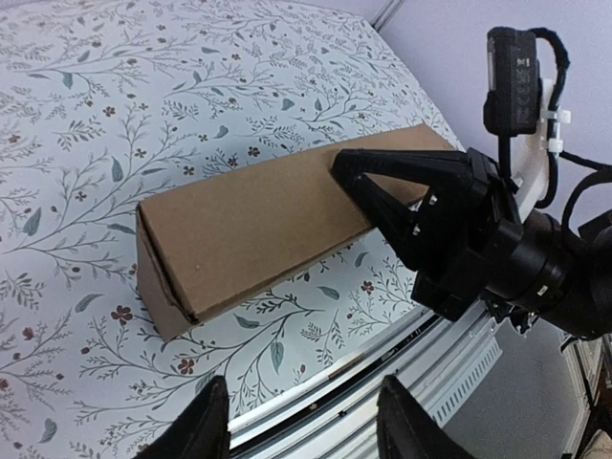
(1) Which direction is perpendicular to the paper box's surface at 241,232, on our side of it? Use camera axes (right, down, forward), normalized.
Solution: (0.41, -0.50, -0.76)
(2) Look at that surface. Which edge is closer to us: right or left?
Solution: the left edge
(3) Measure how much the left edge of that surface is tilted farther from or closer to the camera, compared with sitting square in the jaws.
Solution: 24 degrees closer to the camera
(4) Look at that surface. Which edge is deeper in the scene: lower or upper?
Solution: the upper edge
